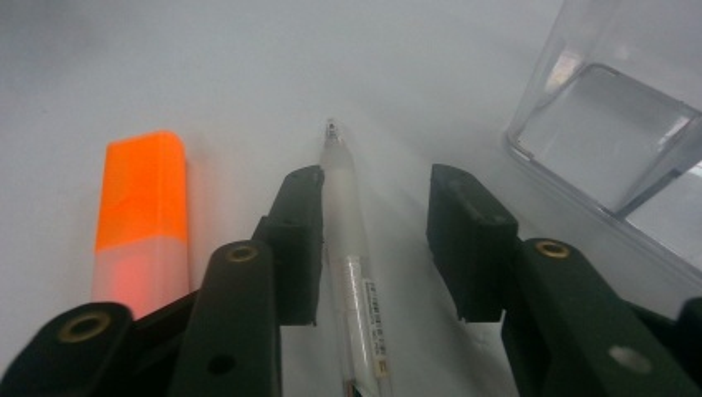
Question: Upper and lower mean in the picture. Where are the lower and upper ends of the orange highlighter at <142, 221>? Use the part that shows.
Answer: <135, 317> and <148, 128>

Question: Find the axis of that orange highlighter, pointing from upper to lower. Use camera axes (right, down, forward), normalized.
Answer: [0.22, 0.85, -0.48]

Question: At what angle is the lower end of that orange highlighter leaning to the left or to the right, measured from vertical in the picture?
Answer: 4° to the left.

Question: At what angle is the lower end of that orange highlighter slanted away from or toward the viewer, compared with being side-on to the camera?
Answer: 30° toward the viewer.

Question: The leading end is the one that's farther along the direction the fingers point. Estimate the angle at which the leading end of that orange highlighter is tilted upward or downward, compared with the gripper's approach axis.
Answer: 43° upward.

